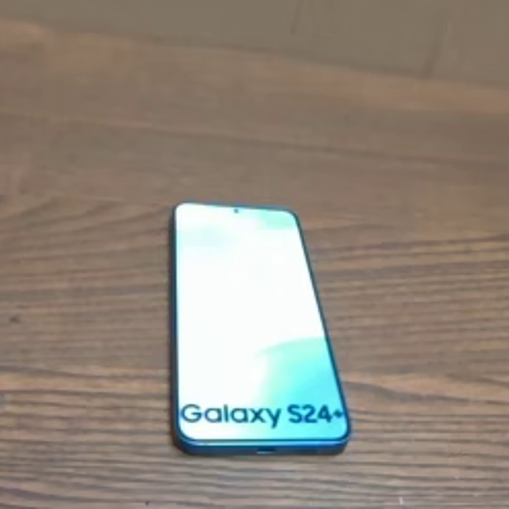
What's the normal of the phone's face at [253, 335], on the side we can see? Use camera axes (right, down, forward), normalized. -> x=0.18, y=-0.75, z=-0.64
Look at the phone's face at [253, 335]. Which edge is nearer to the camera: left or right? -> Left
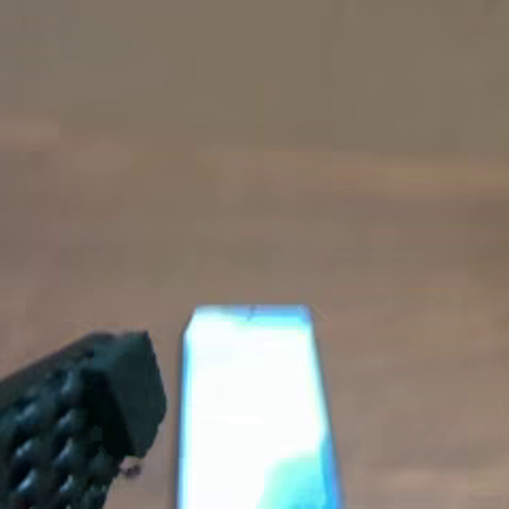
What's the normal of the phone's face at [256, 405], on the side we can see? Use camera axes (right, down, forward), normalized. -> x=0.12, y=-0.78, z=-0.61
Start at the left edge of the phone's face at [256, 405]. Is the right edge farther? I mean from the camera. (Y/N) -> Y
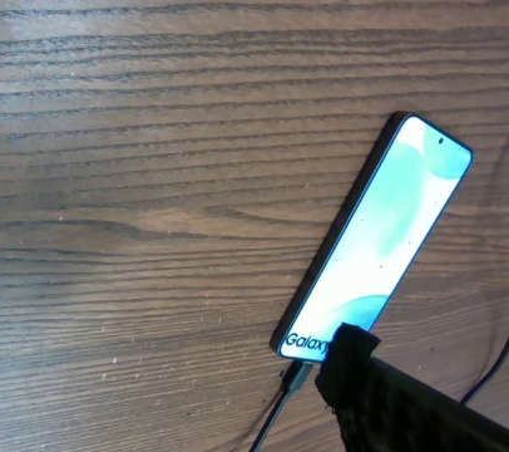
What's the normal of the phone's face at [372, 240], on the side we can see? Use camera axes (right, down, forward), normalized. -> x=0.59, y=0.35, z=-0.73
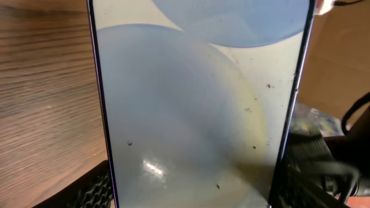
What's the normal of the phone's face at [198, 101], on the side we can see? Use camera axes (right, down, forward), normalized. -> x=0.08, y=0.30, z=-0.95
